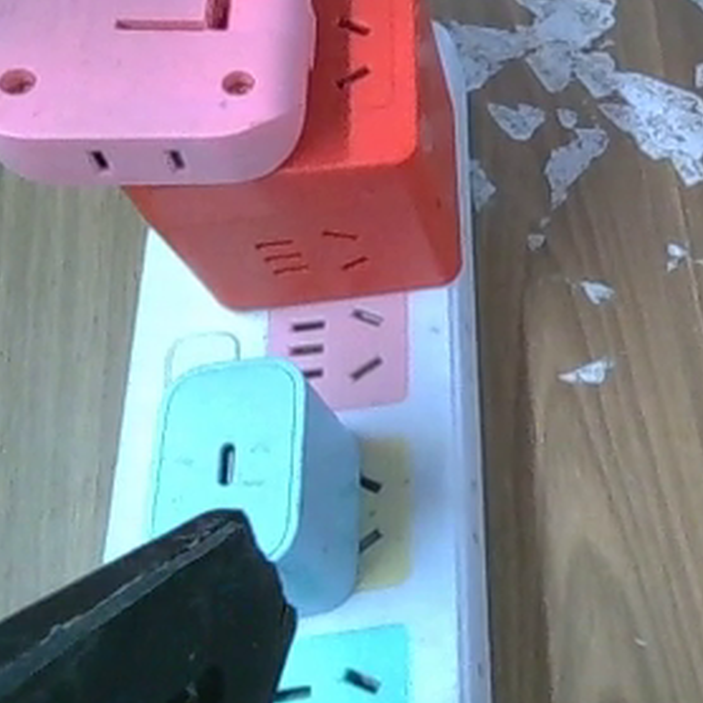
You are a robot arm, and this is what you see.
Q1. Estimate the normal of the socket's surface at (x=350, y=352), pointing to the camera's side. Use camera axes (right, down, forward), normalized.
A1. x=-0.26, y=-0.31, z=-0.91

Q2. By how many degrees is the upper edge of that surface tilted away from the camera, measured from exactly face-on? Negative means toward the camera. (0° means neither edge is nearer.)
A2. 19

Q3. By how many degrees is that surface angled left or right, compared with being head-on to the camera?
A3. Left by 16 deg

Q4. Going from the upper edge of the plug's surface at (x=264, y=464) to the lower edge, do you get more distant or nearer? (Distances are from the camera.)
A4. Nearer

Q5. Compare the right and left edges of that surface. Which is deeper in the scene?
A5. Left

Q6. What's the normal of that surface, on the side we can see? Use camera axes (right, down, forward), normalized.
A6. x=-0.29, y=-0.39, z=-0.87

